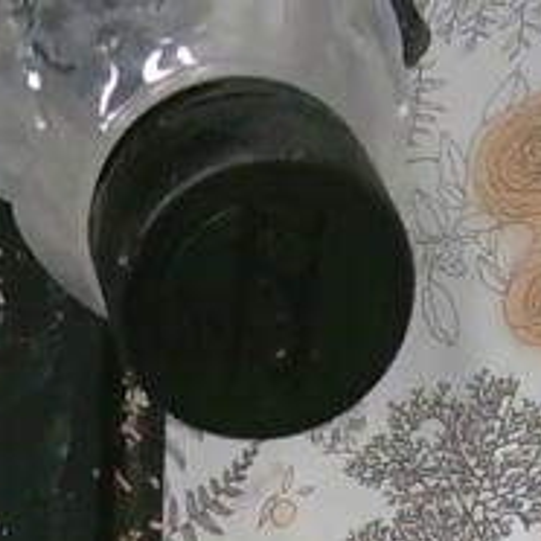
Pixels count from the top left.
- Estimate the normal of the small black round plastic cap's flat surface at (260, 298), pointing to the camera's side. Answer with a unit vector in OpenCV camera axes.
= [0.12, 0.31, -0.94]
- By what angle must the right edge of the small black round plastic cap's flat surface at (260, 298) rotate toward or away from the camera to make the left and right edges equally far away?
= turn it 7° toward the camera
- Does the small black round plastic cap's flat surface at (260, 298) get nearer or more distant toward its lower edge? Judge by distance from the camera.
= more distant
